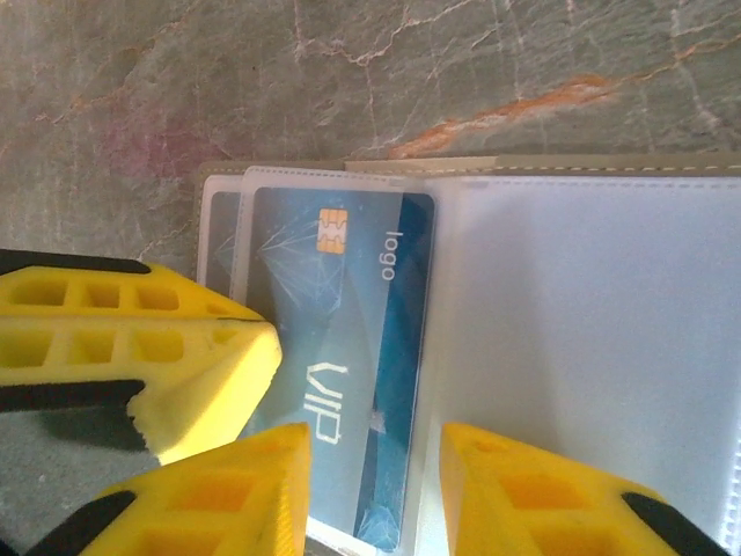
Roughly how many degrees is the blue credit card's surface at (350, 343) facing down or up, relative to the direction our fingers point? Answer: 26° up
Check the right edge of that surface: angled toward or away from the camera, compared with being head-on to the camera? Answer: Toward the camera
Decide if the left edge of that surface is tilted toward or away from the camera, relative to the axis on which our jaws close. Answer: Away from the camera
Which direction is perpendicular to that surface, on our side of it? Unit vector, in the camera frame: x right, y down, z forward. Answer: x=-0.51, y=0.01, z=-0.86
